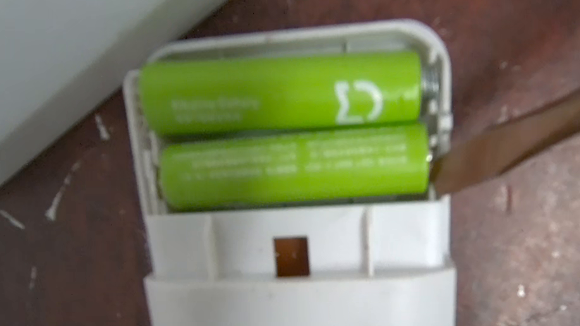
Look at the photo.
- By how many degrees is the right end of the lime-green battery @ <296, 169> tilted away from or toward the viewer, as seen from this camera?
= toward by 8°
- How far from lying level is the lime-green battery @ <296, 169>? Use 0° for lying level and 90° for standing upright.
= 3°
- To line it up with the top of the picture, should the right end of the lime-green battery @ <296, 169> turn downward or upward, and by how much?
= turn it down by 5°
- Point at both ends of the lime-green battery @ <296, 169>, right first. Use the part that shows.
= <429, 157> and <159, 182>
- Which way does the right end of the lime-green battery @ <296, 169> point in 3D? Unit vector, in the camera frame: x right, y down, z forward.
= (0.99, -0.09, -0.14)
